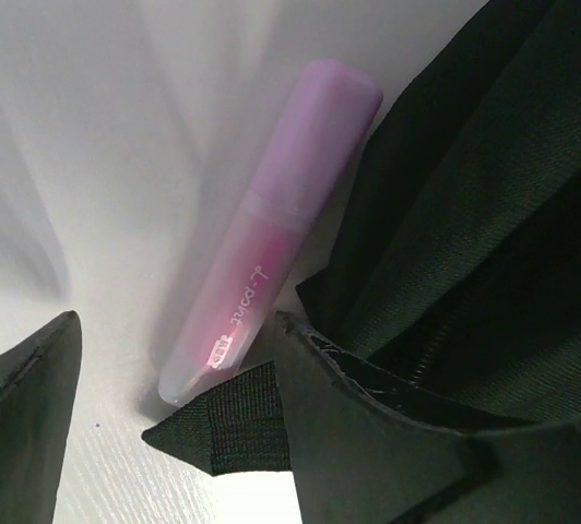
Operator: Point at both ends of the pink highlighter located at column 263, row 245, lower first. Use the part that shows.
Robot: column 176, row 406 and column 357, row 70
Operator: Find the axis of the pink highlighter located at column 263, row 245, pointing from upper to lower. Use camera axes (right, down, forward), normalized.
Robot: x=-0.47, y=0.85, z=0.23
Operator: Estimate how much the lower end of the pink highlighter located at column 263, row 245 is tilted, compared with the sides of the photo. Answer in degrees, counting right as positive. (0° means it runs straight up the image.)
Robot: -28
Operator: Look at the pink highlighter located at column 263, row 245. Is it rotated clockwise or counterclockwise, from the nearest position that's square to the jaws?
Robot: Clockwise.
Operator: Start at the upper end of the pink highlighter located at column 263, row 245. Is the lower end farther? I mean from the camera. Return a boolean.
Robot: True
